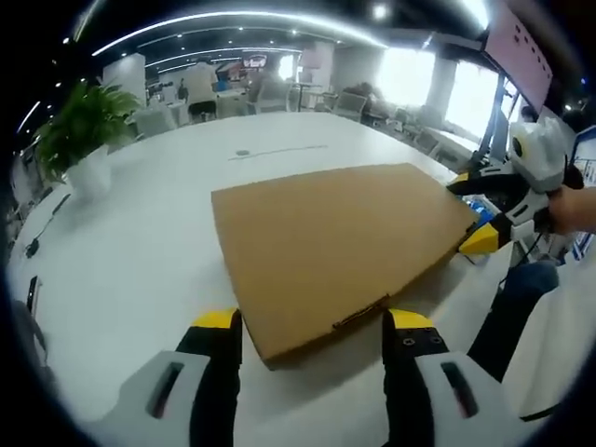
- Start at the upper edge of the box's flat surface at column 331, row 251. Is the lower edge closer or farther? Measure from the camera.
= Closer.
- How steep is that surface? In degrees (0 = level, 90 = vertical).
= 1°.
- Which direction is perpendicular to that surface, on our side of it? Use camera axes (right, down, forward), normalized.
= x=0.06, y=-0.74, z=-0.67
